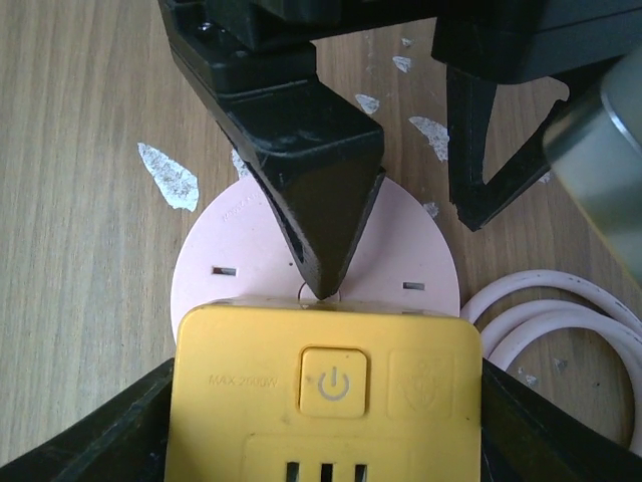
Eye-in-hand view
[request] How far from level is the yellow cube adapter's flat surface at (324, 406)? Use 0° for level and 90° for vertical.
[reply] 5°
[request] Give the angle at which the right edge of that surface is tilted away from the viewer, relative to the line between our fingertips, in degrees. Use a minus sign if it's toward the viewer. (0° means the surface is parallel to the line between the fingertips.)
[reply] 1
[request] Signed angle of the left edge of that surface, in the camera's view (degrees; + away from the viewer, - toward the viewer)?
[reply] -1
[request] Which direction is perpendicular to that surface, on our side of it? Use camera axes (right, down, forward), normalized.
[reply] (0.01, -0.10, -1.00)
